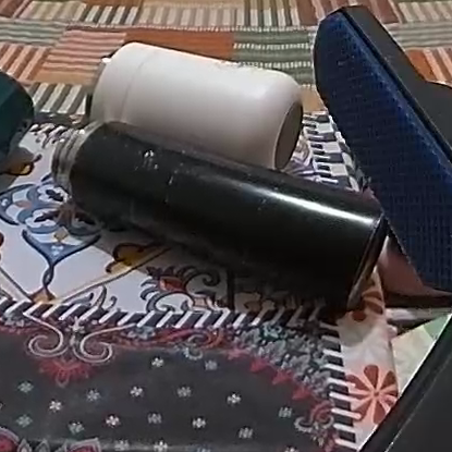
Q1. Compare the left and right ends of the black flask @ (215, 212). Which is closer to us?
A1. the right end

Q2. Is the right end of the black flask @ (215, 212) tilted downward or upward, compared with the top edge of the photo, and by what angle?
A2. downward by 20 degrees

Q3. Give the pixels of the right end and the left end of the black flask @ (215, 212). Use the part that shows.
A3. (377, 262) and (56, 147)

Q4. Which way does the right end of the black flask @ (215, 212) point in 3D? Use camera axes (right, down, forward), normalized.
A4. [0.88, 0.36, -0.30]

